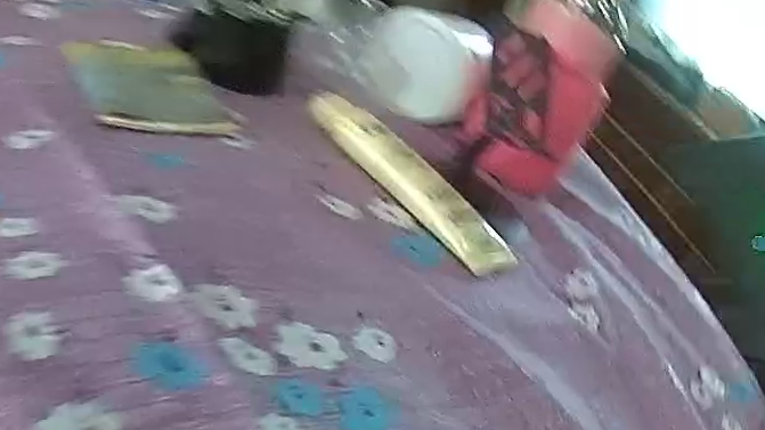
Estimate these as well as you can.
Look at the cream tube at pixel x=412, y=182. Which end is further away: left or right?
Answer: Left
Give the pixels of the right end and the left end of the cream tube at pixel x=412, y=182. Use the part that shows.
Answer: x=504, y=277 and x=312, y=97
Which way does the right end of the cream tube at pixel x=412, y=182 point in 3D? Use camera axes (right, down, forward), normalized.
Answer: [0.66, 0.65, -0.37]
